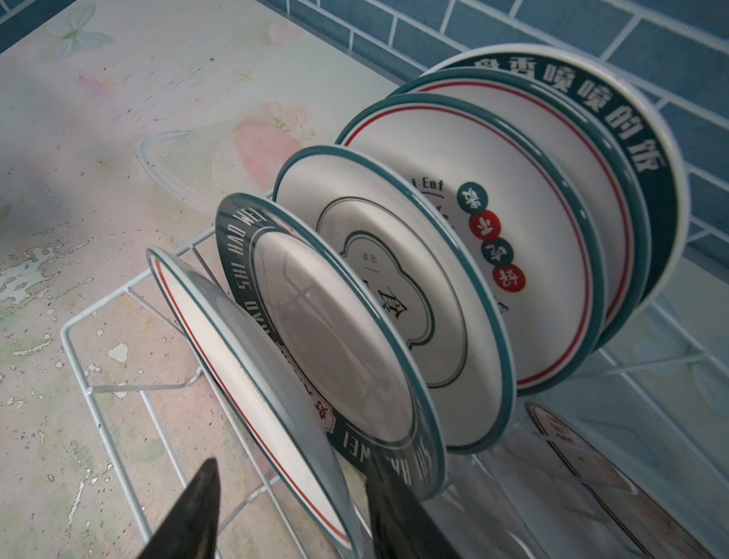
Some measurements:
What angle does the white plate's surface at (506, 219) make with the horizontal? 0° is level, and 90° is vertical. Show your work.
Normal (right, down, forward): [-0.58, 0.44, -0.69]
Up: [0.16, -0.36, -0.92]
Result: 68°
